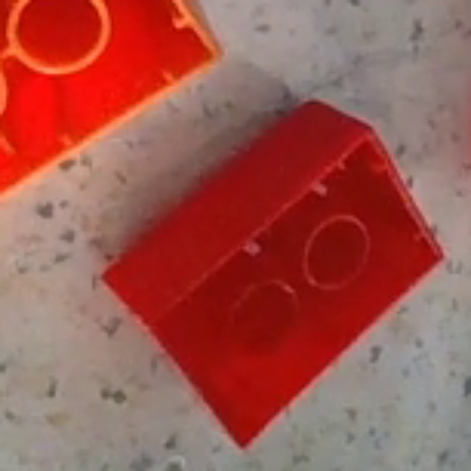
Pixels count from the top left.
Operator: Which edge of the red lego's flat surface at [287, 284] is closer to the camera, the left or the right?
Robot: Left
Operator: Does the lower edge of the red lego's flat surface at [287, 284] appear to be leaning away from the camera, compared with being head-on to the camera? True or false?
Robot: True
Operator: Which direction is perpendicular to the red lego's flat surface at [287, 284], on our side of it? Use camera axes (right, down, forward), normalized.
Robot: x=0.43, y=0.28, z=-0.86
